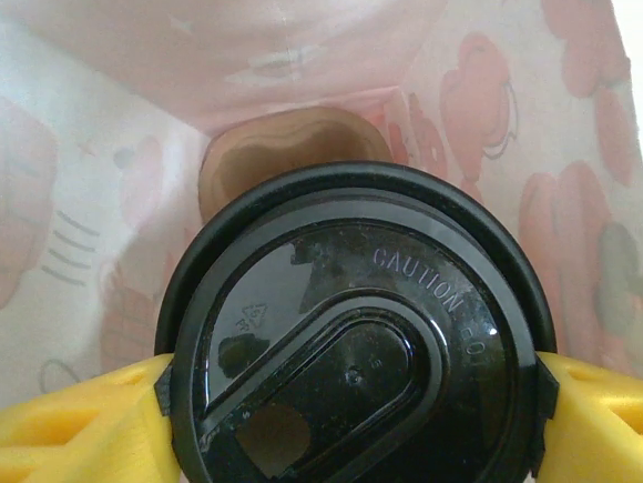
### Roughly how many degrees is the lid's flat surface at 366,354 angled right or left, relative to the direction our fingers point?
0 degrees

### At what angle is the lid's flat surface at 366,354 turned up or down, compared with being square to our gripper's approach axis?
up by 29 degrees

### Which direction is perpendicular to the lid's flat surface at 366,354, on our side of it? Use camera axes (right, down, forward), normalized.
x=-0.08, y=0.01, z=-1.00

